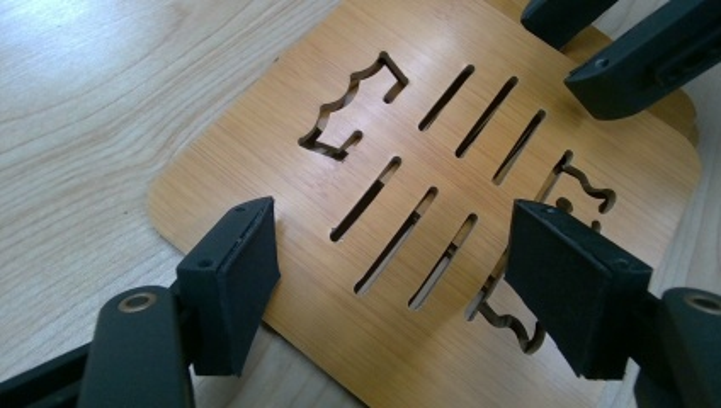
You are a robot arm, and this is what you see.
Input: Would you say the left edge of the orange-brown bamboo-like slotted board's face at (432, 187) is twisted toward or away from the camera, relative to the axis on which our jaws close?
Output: toward
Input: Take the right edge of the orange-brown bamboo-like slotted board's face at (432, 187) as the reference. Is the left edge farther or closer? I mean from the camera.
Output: closer
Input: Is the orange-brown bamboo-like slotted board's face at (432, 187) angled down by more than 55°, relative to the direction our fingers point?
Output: no
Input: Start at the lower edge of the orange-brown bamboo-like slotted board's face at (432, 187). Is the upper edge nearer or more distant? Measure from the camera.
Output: more distant
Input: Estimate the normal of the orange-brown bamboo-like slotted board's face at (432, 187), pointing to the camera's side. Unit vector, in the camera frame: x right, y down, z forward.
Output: (0.15, -0.33, -0.93)
